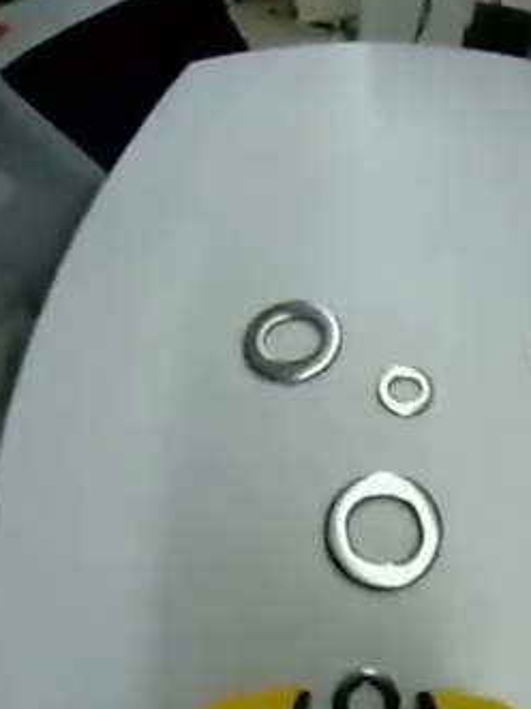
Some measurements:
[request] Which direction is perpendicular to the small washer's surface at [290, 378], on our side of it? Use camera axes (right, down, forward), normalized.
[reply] [-0.17, -0.58, -0.80]
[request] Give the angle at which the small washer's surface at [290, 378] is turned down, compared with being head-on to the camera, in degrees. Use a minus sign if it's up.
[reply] -33
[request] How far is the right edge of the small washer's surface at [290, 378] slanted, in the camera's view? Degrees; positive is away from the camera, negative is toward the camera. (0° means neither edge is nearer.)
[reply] -8
